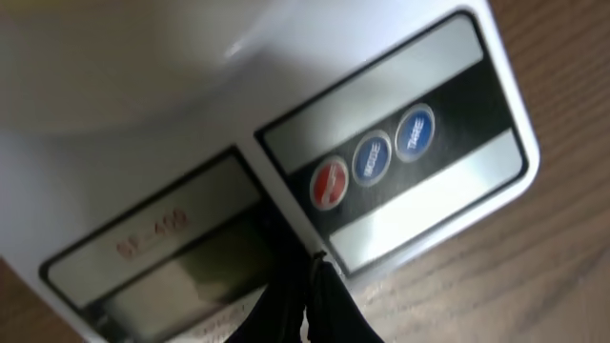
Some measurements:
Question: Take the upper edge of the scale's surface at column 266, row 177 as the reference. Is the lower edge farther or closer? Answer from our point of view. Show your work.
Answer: Normal (right, down, forward): [0.10, 0.24, -0.96]
Result: farther

